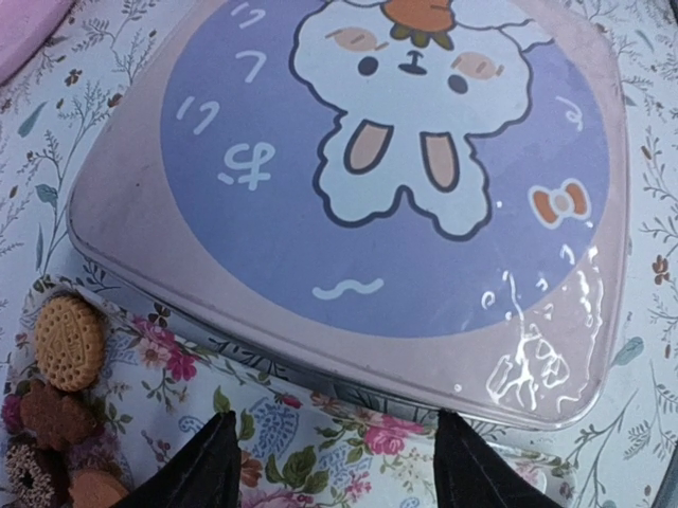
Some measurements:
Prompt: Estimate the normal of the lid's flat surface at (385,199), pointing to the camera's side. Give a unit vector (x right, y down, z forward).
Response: (0.03, -0.22, -0.98)

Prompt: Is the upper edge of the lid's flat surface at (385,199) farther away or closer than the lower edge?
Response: farther away

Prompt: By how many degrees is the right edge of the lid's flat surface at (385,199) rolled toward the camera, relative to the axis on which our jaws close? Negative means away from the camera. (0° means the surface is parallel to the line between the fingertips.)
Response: -2

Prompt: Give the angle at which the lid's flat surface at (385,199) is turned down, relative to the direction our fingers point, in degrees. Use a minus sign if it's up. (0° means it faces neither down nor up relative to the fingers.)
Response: -39

